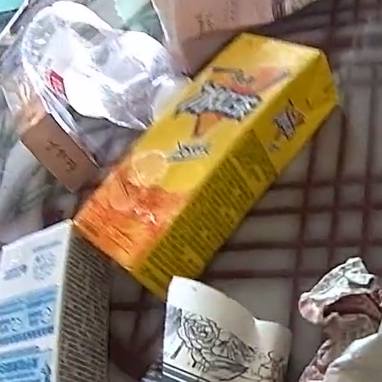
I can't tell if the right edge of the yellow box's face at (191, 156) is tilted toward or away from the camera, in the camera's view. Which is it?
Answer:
toward
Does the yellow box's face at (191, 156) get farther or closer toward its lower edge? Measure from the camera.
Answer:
closer
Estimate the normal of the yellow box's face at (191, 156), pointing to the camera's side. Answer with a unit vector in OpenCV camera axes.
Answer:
(-0.48, -0.55, -0.69)
